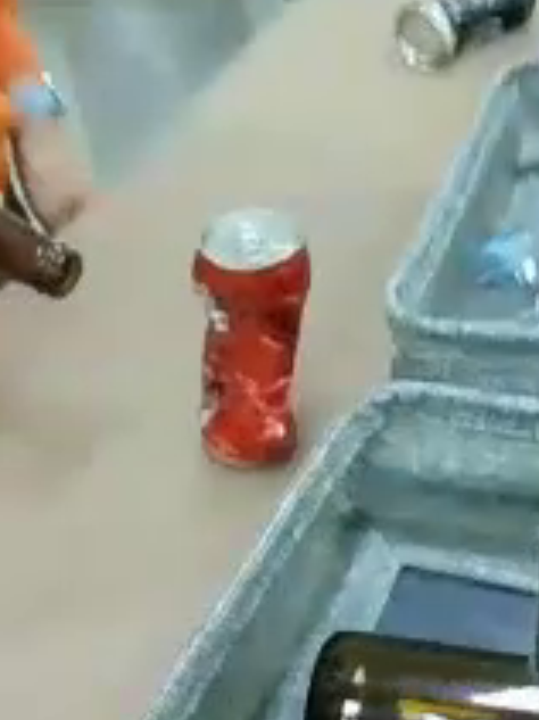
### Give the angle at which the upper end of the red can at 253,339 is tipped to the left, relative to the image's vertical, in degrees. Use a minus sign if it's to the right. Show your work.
Ends: upper 253,209; lower 251,469
Result: 0

